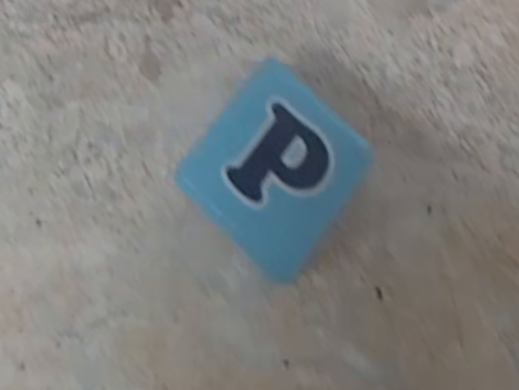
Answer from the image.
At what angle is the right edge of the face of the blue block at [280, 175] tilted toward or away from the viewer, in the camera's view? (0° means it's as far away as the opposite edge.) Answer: toward the viewer by 2°
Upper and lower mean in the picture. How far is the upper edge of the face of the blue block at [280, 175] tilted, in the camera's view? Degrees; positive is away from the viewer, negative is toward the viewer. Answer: 5
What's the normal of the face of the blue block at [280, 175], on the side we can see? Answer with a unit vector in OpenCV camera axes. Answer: [-0.05, -0.07, -1.00]
